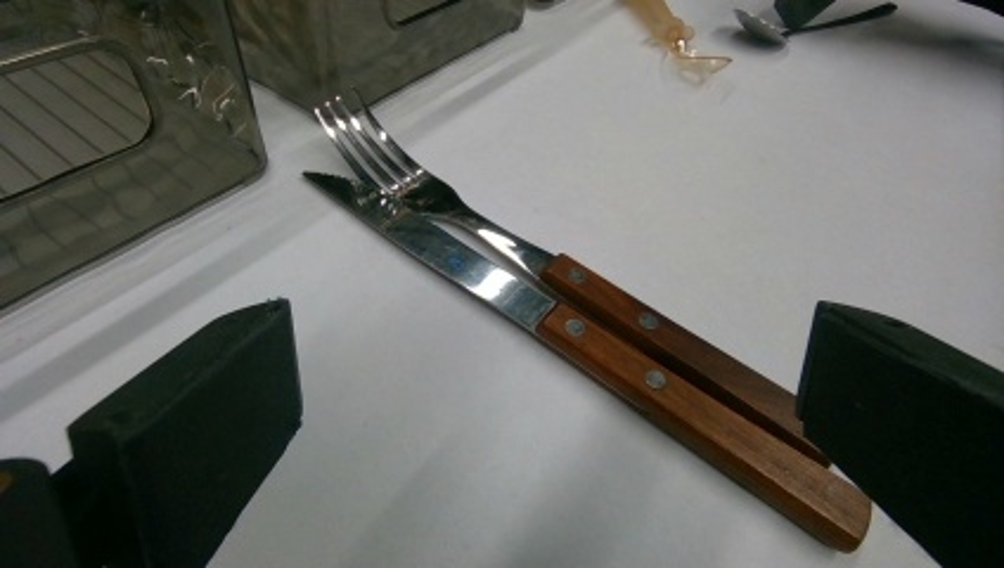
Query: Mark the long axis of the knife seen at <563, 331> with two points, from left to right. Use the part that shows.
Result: <309, 165> and <868, 530>
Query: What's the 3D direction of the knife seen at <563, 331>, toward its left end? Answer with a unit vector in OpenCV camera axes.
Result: [-0.79, -0.51, 0.35]
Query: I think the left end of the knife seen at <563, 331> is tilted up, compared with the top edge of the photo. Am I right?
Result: Yes.
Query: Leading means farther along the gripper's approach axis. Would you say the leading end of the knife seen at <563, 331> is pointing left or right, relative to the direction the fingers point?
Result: Left.
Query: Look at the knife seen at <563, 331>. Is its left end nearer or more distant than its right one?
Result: More distant.
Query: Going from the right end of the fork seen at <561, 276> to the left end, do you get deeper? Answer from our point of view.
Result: Yes.
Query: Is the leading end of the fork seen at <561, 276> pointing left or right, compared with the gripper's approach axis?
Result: Left.
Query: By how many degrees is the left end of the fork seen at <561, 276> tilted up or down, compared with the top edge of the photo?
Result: 32° up.
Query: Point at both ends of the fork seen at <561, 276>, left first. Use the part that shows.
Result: <309, 121> and <839, 448>
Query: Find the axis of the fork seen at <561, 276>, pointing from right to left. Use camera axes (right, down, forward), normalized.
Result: [-0.78, -0.51, 0.36]
